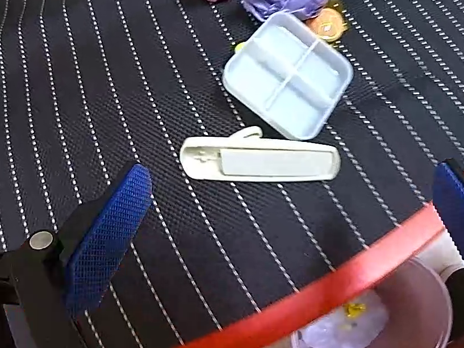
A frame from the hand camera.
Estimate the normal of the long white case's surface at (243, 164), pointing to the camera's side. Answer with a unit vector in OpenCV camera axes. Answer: (-0.10, 0.68, -0.73)
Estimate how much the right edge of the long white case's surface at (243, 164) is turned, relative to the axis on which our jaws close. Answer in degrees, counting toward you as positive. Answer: -2
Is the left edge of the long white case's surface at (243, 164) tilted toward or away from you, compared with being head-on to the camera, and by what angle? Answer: away by 6 deg
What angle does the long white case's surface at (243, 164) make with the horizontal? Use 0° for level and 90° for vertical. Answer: 60 deg
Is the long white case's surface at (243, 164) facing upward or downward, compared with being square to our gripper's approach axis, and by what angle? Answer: down by 10 deg
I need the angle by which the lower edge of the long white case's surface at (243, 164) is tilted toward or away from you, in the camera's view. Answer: away by 41 deg
